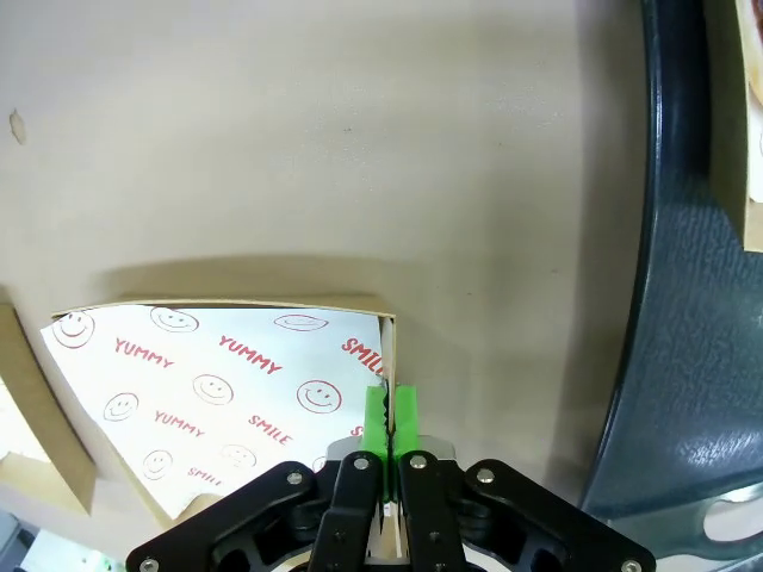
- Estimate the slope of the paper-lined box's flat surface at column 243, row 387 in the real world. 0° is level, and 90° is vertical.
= 5°
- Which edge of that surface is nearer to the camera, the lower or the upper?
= The upper edge
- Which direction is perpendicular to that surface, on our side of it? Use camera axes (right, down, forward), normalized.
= x=-0.03, y=0.49, z=-0.87
